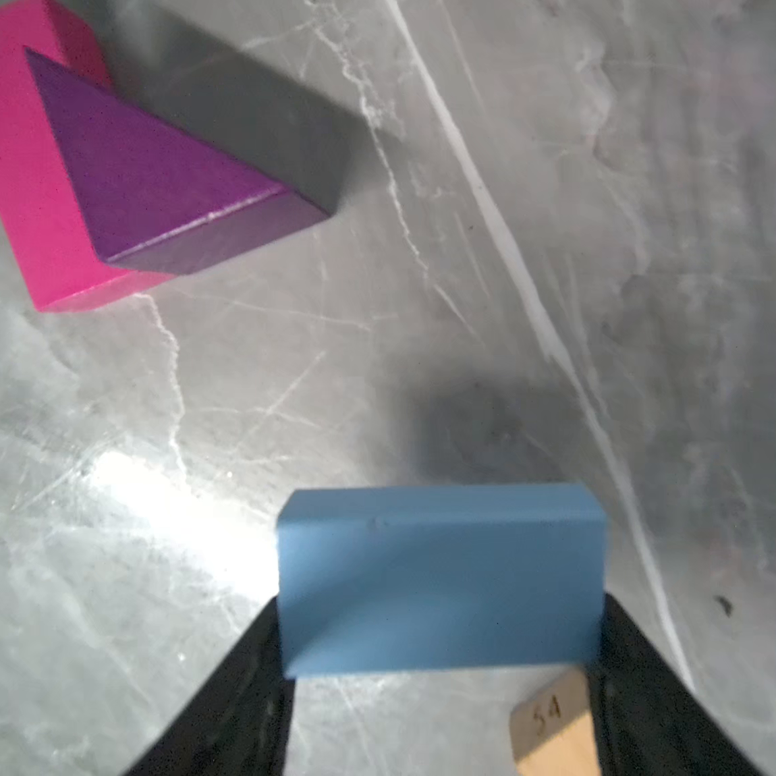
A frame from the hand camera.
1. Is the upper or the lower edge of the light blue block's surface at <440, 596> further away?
Lower.
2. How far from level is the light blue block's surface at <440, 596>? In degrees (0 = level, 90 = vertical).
5°.
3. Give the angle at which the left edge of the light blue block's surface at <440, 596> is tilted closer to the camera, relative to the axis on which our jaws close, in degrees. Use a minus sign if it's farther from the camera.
3
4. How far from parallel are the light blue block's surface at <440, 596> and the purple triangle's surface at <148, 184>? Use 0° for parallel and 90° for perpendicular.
4°.
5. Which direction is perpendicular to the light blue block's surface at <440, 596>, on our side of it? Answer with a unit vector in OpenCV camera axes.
x=-0.01, y=0.20, z=-0.98
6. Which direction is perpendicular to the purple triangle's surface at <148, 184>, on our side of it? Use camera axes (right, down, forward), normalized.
x=-0.05, y=0.13, z=-0.99
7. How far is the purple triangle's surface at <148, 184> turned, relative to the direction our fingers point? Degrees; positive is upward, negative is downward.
21
